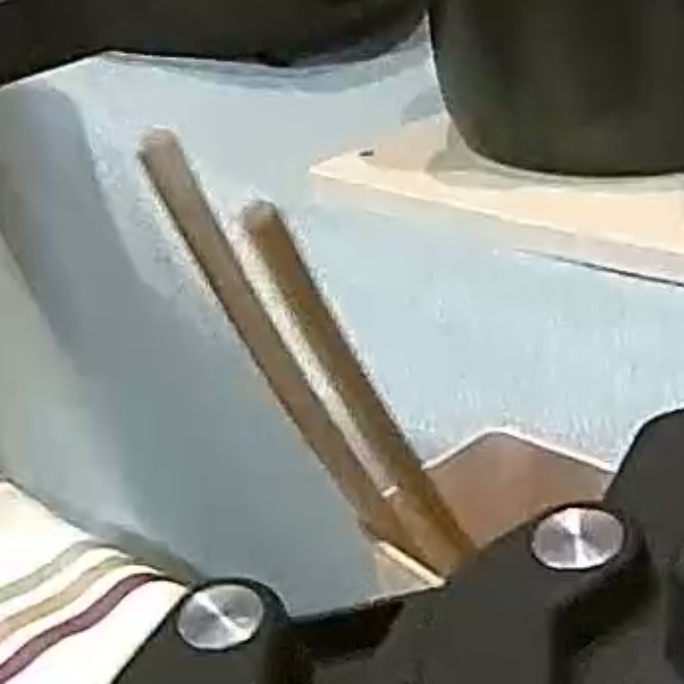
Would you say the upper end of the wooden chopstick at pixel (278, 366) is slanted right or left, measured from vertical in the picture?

Left.

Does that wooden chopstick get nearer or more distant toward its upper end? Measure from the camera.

Nearer.

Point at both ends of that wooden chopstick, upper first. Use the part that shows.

(149, 133) and (429, 586)

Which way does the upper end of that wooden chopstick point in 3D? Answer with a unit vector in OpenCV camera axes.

x=-0.47, y=-0.78, z=-0.41

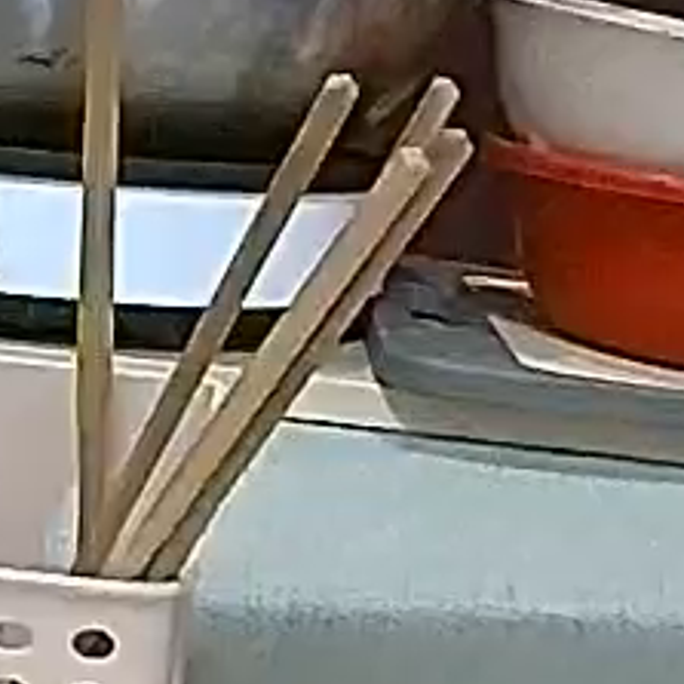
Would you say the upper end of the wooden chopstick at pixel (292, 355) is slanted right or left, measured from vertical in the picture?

Right.

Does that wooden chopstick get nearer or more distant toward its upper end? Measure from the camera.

Nearer.

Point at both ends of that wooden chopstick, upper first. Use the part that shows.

(452, 129) and (129, 580)

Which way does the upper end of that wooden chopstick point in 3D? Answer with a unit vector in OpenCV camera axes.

x=0.50, y=-0.68, z=-0.53

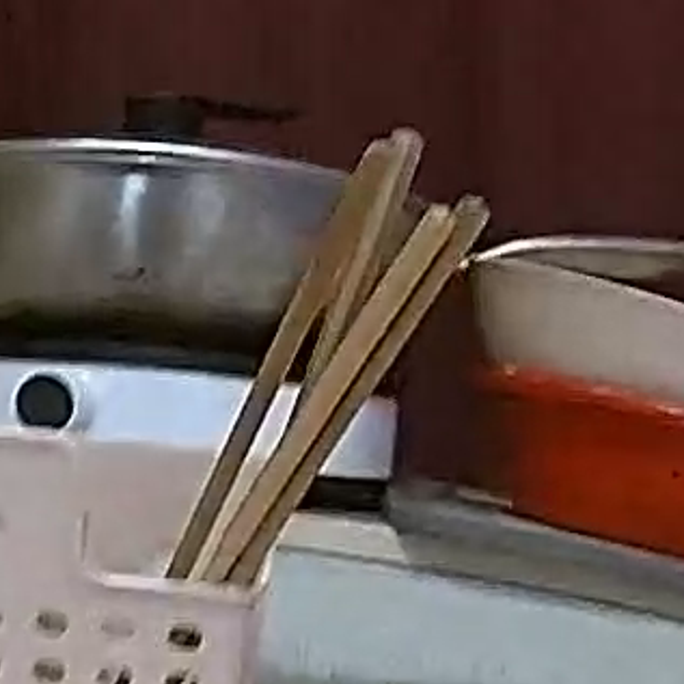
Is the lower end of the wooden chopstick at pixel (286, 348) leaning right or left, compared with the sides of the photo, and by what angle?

Left by 27°.

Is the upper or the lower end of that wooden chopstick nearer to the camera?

The upper end.

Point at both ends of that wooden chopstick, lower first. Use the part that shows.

(171, 576) and (399, 124)

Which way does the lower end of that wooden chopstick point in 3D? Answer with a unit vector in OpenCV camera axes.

x=-0.44, y=0.82, z=0.36

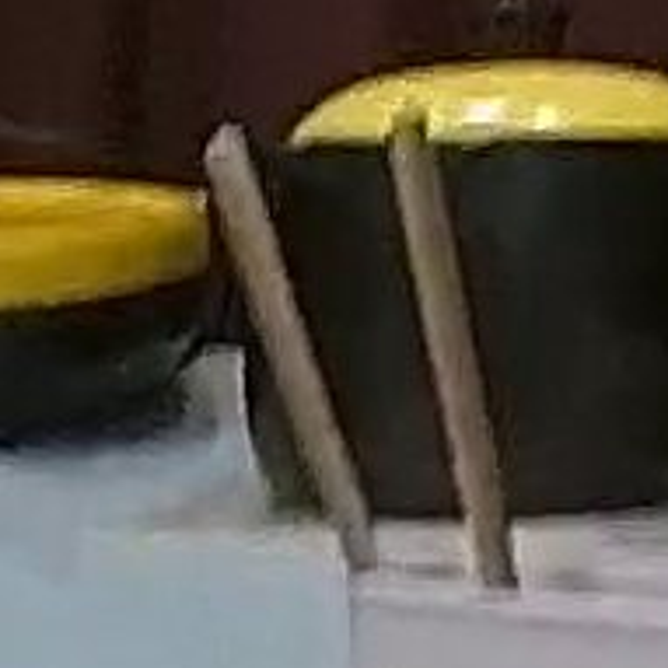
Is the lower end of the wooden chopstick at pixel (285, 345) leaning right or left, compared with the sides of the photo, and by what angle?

Right by 19°.

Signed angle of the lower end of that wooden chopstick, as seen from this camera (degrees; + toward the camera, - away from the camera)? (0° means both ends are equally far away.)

-7

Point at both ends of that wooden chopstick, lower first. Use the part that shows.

(363, 561) and (213, 129)

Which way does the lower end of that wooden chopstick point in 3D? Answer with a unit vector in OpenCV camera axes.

x=0.34, y=0.93, z=0.13

